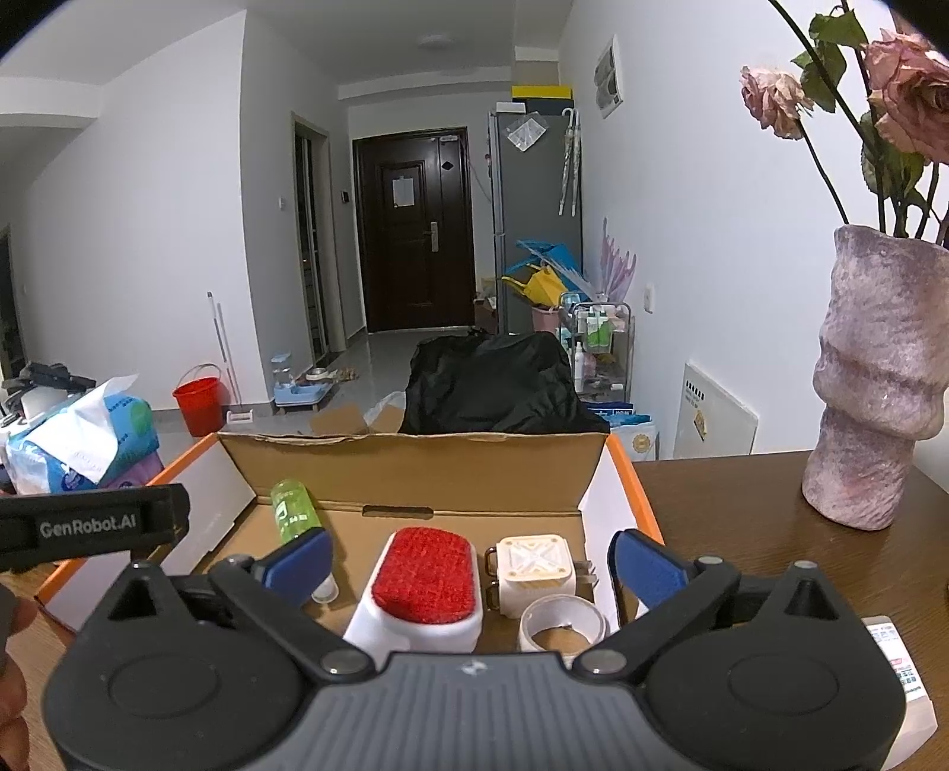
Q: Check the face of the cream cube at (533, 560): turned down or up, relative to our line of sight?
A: Up.
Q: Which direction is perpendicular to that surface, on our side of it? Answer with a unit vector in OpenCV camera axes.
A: [-0.06, -0.94, -0.35]
